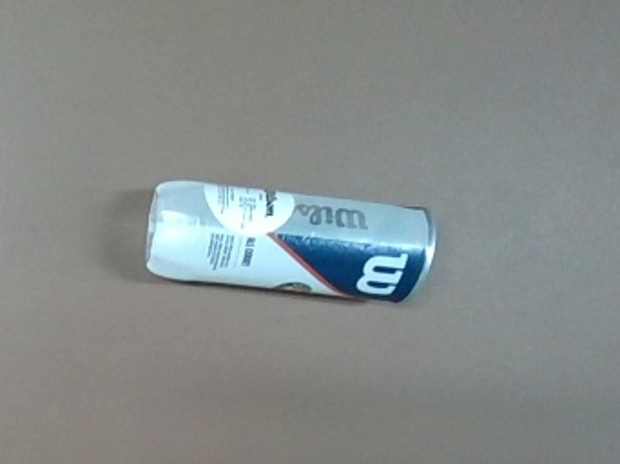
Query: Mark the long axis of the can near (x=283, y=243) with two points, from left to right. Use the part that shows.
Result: (x=147, y=227) and (x=431, y=261)
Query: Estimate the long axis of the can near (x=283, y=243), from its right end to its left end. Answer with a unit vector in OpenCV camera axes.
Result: [-0.94, -0.15, -0.29]
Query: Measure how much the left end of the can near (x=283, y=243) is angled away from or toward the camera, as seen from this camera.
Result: Toward by 16°.
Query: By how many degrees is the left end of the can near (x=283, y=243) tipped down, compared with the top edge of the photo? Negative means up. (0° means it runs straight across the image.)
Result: -7
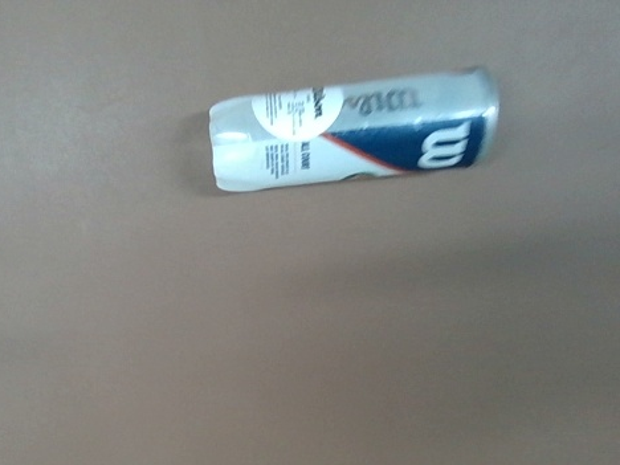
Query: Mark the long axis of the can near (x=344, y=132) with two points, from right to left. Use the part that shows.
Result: (x=498, y=112) and (x=211, y=151)
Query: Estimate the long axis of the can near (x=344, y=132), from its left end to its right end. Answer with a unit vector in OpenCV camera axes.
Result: [0.99, -0.10, 0.11]
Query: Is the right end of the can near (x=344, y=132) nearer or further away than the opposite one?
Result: Further away.
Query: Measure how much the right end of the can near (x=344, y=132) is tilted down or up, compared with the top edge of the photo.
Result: Up by 8°.
